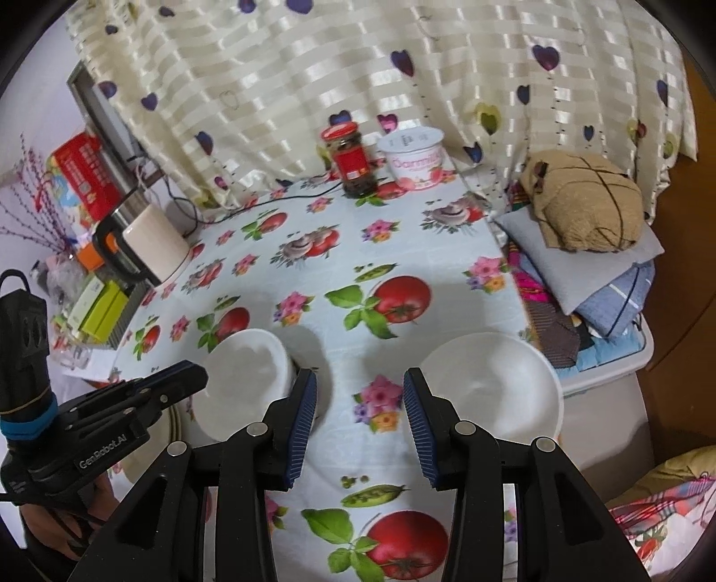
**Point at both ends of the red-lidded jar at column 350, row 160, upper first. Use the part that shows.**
column 336, row 124 and column 363, row 197

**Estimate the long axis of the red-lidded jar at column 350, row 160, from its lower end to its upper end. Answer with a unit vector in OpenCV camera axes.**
[-0.30, -0.63, -0.72]

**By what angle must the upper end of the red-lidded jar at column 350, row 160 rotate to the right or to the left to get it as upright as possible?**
0 deg

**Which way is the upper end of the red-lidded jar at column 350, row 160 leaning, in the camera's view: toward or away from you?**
toward

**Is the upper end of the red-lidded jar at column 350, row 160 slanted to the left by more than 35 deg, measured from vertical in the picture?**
no

